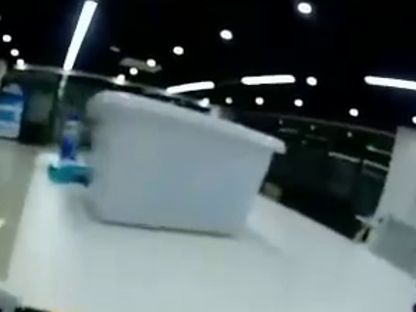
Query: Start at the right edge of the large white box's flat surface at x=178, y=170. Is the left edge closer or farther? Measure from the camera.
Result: Closer.
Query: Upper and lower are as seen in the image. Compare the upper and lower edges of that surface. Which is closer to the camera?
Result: The upper edge.
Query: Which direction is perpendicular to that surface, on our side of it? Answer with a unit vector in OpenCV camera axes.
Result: x=0.43, y=0.28, z=-0.86
